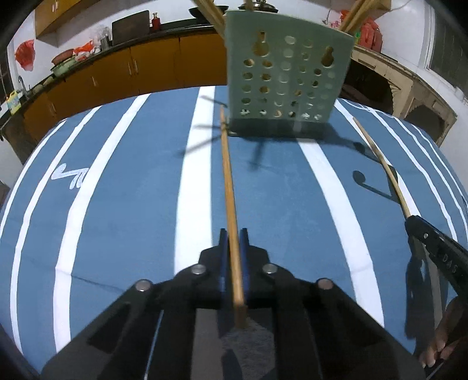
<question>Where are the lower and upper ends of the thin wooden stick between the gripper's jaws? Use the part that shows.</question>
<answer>(241, 328) and (222, 105)</answer>
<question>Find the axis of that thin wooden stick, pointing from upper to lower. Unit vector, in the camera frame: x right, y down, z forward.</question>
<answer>(0.08, 0.74, -0.67)</answer>
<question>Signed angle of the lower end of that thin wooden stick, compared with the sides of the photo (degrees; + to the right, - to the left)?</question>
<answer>5</answer>
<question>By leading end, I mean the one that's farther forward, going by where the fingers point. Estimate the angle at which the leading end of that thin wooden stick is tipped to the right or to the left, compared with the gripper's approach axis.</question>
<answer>left by 5 degrees</answer>
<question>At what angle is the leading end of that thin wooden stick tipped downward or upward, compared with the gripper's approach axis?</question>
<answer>up by 33 degrees</answer>
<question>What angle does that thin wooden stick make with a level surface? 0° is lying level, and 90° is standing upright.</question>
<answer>5 degrees</answer>
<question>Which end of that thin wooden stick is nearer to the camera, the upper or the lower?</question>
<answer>lower</answer>
